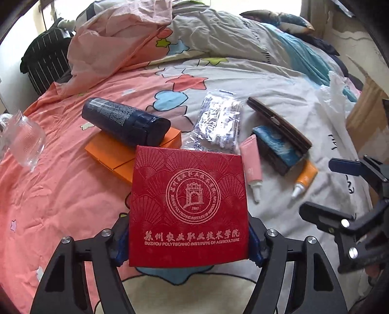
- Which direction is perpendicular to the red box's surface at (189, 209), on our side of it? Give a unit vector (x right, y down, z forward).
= x=0.23, y=-0.41, z=-0.88
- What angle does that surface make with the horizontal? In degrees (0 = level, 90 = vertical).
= 16°
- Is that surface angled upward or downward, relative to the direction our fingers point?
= upward
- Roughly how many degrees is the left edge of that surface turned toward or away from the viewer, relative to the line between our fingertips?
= toward the viewer by 11°
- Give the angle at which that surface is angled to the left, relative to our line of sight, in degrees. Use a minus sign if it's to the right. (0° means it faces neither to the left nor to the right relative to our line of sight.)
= -12
